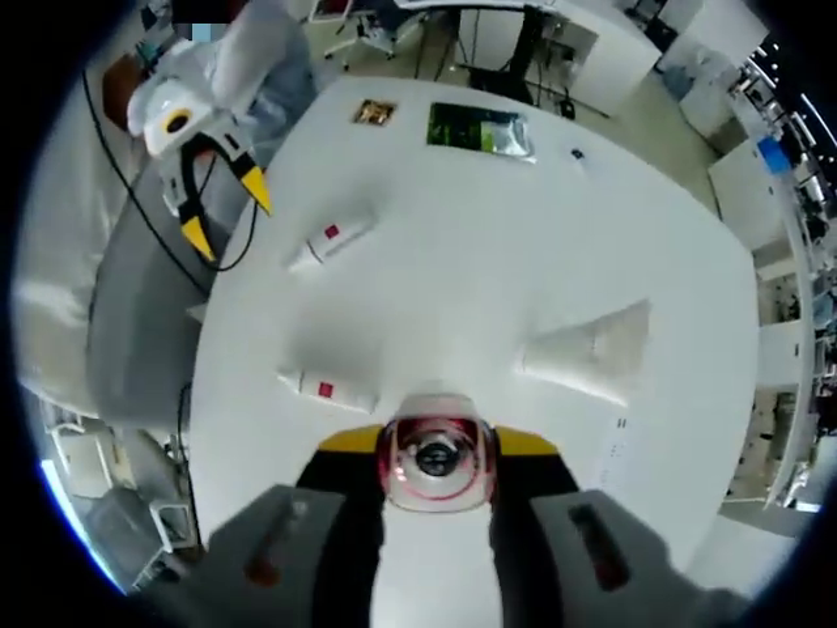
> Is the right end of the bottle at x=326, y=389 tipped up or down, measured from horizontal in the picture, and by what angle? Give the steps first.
Ends: right x=375, y=403; left x=277, y=373
Result: Down by 17 degrees
